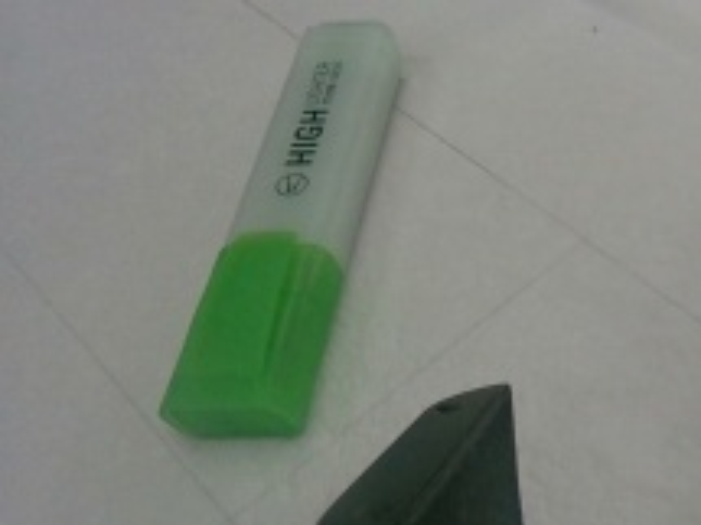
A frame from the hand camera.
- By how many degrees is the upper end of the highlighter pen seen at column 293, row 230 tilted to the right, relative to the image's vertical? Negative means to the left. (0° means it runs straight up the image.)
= 18
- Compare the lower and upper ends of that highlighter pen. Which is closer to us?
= the lower end
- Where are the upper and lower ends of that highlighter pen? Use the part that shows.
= column 364, row 16 and column 224, row 441
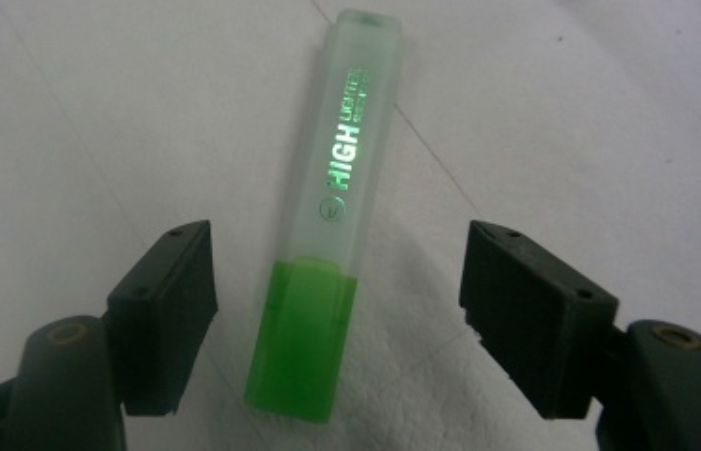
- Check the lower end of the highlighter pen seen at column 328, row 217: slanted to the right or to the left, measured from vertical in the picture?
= to the left
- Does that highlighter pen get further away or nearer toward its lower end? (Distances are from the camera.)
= nearer
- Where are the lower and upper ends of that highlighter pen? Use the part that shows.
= column 281, row 413 and column 376, row 14
